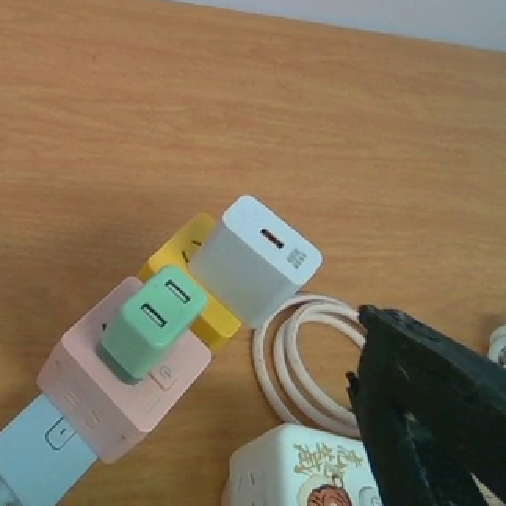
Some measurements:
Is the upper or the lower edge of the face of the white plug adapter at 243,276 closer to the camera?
the upper edge
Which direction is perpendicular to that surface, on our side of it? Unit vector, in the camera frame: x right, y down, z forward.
[-0.47, 0.55, -0.69]
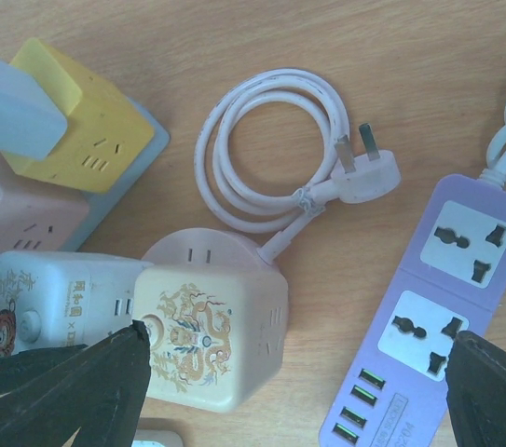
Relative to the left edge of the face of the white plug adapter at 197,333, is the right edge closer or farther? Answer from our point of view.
closer
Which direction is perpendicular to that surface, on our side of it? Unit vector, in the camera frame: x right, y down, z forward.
[-0.37, -0.14, -0.92]
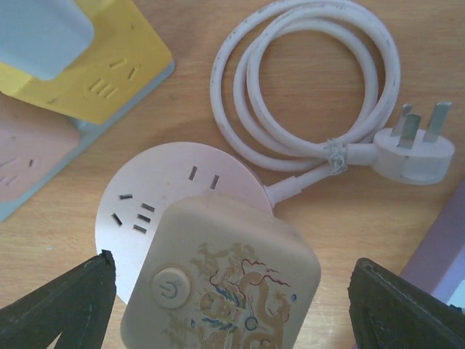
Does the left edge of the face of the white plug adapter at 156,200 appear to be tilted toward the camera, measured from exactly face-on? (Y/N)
N
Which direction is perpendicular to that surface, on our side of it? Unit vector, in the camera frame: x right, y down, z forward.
[-0.11, -0.02, -0.99]
